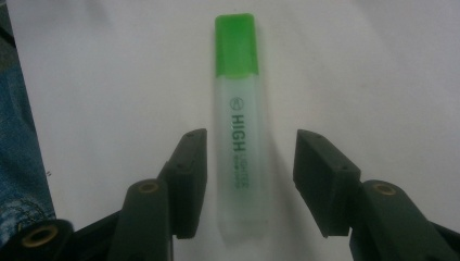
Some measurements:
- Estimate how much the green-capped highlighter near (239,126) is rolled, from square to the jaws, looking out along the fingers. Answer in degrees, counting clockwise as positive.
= -3
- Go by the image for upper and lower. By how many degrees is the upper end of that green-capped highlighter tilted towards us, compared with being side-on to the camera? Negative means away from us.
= -5
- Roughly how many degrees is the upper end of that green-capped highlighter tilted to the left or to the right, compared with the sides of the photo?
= To the left by 3°
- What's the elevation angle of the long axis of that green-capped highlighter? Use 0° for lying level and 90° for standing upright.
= 9°
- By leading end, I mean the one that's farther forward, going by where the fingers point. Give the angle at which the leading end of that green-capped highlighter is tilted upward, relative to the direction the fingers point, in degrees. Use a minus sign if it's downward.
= 69
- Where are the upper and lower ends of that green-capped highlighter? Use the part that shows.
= (233,15) and (245,237)
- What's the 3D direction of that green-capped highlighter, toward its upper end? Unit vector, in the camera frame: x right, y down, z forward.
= x=-0.05, y=-1.00, z=0.06
